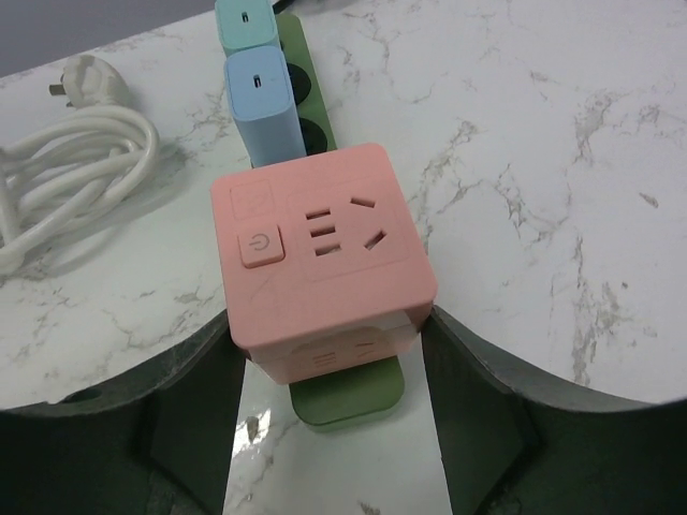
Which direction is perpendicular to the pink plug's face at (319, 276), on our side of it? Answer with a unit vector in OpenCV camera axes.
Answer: (-0.02, -0.35, -0.94)
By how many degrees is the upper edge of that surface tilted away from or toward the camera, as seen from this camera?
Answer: Away by 18 degrees.
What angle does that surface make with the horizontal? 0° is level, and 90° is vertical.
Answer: 7 degrees.
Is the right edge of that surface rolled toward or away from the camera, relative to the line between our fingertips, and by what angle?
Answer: Toward by 2 degrees.
